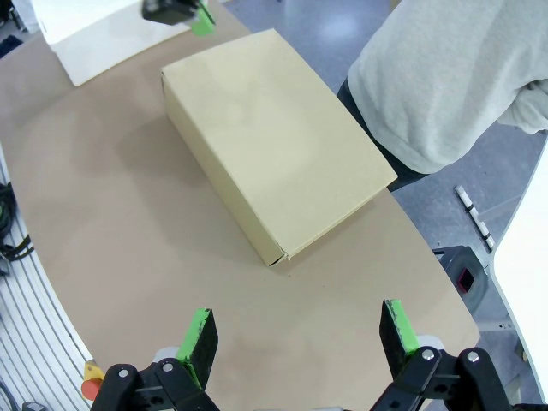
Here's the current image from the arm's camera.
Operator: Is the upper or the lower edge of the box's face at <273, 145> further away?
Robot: Upper
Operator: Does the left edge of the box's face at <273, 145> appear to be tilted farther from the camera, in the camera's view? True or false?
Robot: False
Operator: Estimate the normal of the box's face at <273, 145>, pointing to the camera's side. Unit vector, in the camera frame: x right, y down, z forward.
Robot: [0.18, -0.30, -0.94]
